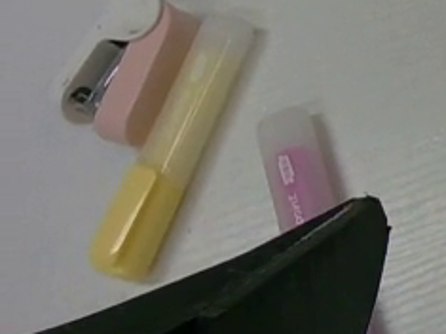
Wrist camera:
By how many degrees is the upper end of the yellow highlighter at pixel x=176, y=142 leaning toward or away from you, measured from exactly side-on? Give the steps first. Ends: upper x=233, y=17; lower x=115, y=275
Axis, lower to upper (right, down, forward): x=0.35, y=-0.93, z=0.11
Result: 7° away
